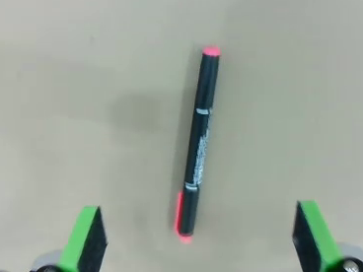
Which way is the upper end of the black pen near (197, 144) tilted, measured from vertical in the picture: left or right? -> Right
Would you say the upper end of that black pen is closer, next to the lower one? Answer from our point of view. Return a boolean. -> True
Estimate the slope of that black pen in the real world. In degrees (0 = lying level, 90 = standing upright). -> 0 deg
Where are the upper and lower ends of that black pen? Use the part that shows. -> (213, 46) and (182, 241)
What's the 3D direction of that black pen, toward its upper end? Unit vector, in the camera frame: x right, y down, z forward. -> x=0.12, y=-0.87, z=-0.48
